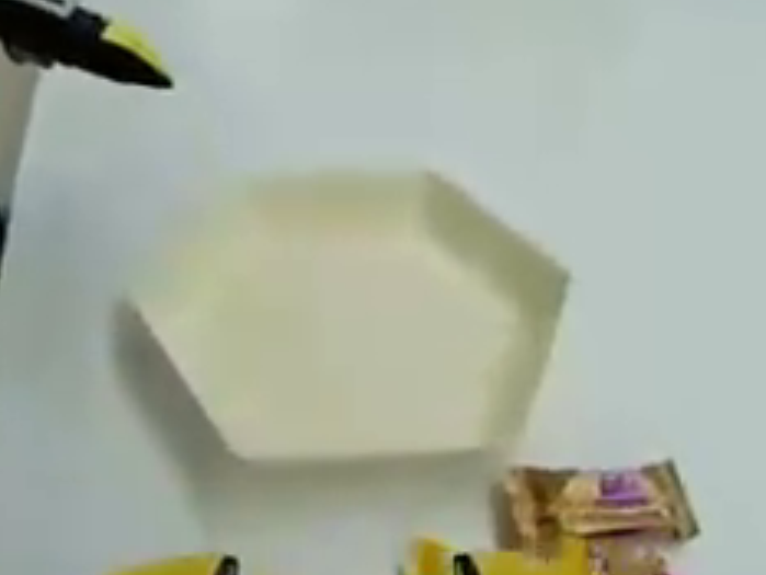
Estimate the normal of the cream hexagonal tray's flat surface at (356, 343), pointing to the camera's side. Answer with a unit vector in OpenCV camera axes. [0.07, -0.74, -0.67]
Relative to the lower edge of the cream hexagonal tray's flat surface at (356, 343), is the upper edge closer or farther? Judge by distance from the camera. Farther
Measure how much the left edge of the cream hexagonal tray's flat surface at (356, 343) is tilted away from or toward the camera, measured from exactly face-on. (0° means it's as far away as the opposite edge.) Toward the camera by 4°
